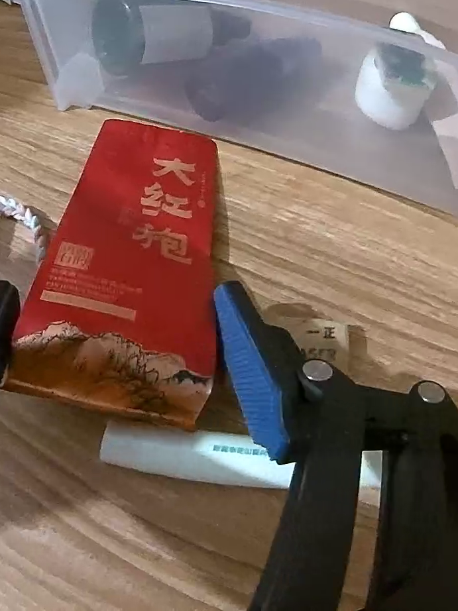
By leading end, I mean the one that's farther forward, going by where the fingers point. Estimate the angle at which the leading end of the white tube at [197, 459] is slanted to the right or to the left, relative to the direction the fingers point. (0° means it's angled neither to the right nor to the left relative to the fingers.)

left by 72°

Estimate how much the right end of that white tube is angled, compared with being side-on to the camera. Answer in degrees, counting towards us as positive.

-2

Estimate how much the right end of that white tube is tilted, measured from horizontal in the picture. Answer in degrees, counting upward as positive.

-10

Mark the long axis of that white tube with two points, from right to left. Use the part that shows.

[293, 471] and [102, 437]

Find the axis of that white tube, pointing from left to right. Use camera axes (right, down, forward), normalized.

(0.99, 0.17, 0.03)

